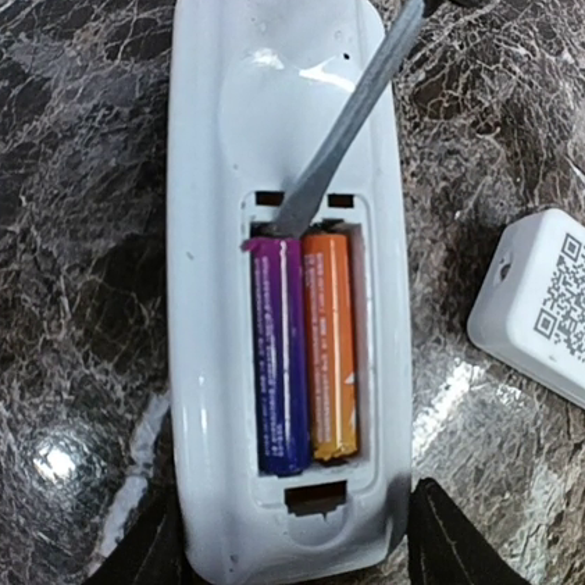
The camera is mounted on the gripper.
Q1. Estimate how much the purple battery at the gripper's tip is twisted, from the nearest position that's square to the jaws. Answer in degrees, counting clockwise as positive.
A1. -1

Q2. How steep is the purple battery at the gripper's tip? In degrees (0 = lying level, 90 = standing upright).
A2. 1°

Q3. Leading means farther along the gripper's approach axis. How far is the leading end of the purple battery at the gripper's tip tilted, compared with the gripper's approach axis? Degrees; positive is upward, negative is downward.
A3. 58

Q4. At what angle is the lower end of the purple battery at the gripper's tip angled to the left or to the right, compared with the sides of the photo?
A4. to the right by 2°

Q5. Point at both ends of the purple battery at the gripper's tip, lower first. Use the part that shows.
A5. x=285, y=475 and x=276, y=237

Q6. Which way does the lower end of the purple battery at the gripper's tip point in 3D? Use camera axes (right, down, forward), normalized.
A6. (0.04, 1.00, -0.06)

